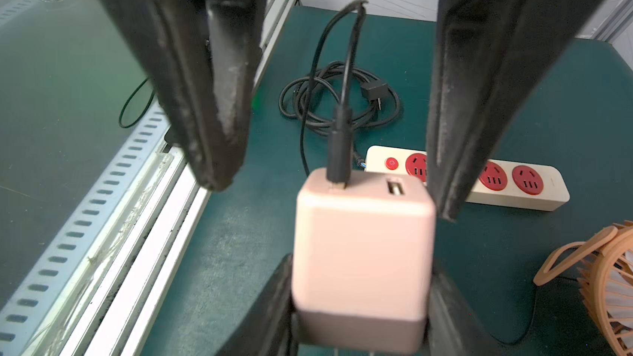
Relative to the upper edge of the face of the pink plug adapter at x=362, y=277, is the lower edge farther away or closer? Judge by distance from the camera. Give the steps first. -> Normal (right, down, forward): [-0.12, 0.28, -0.95]
Result: Farther away.
